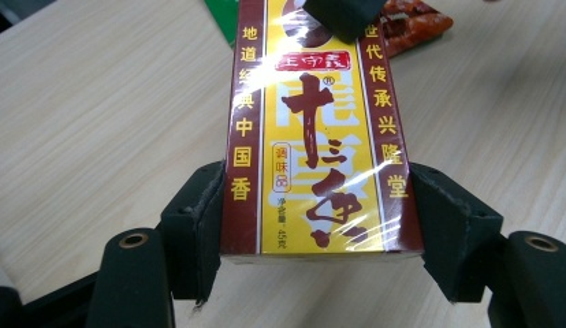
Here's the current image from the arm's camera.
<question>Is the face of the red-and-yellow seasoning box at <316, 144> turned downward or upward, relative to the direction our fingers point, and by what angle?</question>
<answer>Upward by 39°.</answer>
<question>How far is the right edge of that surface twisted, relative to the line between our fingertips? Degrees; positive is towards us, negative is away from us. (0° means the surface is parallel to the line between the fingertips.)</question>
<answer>0</answer>
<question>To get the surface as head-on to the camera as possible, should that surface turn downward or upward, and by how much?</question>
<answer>Turn it downward by 26°.</answer>
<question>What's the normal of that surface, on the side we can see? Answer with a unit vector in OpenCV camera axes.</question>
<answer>x=-0.02, y=-0.37, z=-0.93</answer>
